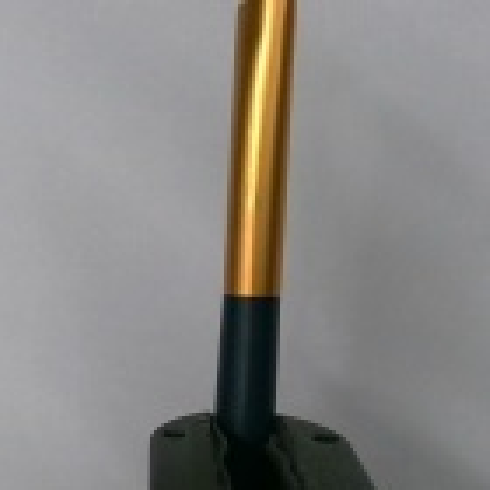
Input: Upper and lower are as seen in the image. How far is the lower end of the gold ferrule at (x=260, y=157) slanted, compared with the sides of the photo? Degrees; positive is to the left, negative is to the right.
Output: 4
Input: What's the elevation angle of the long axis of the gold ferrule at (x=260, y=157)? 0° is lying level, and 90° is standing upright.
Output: 21°
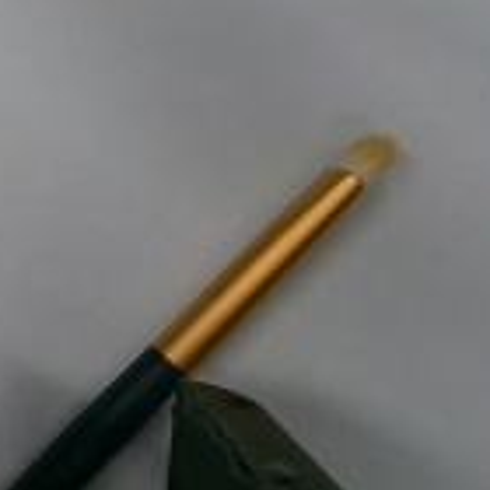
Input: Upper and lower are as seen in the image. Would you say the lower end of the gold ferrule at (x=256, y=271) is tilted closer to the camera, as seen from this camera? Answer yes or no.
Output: yes
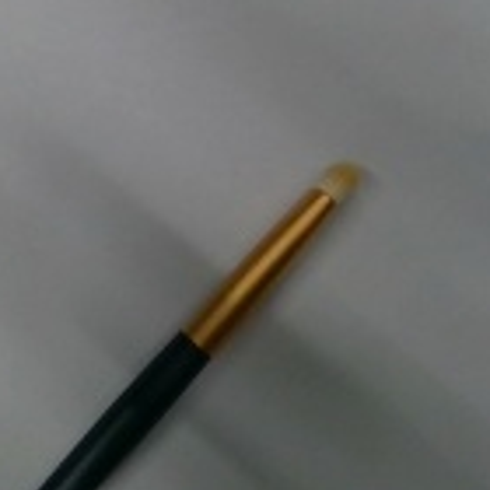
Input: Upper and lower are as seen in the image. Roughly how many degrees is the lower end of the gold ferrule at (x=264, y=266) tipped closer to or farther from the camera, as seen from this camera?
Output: closer by 2°
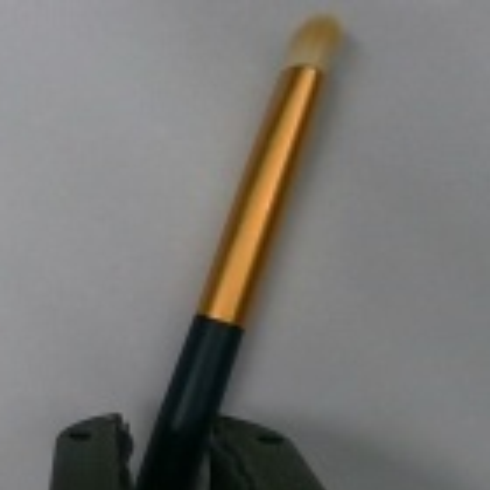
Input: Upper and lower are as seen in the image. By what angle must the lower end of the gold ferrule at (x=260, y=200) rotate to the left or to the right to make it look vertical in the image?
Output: turn it right by 19°
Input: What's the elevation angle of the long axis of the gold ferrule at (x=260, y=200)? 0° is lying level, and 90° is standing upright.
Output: 1°
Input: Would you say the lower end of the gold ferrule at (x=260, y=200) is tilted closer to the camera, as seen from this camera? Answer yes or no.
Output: yes
